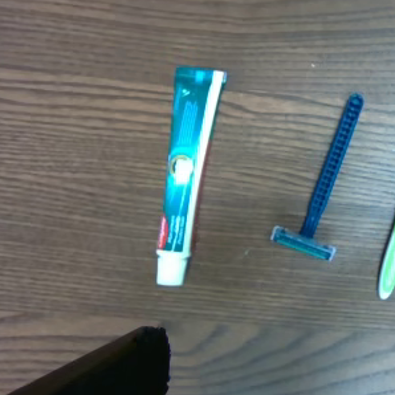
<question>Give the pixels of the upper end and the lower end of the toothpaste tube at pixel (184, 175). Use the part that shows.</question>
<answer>(200, 66) and (169, 285)</answer>
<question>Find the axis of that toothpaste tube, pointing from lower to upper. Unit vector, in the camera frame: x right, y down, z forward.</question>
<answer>[0.13, -0.99, 0.08]</answer>
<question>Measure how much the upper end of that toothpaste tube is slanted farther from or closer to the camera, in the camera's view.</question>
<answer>7 degrees farther.</answer>
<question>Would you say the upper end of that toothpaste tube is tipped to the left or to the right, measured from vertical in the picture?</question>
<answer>Right.</answer>
